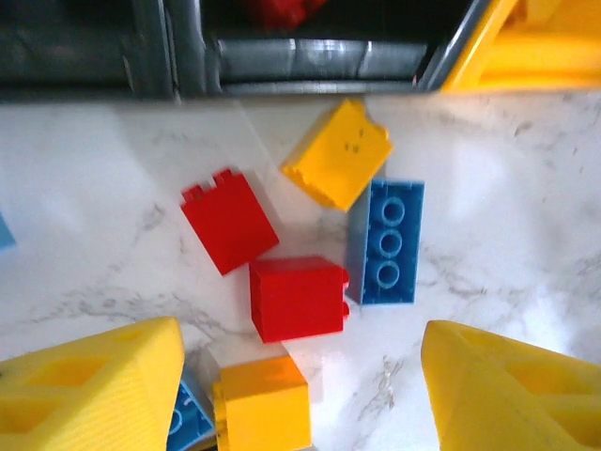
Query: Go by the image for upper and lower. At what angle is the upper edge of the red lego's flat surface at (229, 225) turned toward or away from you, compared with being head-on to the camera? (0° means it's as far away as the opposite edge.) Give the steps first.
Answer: Normal (right, down, forward): (0.28, 0.11, -0.95)
Result: 7 degrees toward
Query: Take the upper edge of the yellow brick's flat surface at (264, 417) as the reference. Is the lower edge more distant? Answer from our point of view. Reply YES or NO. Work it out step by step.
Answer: Normal (right, down, forward): (0.29, 0.09, -0.95)
Result: YES
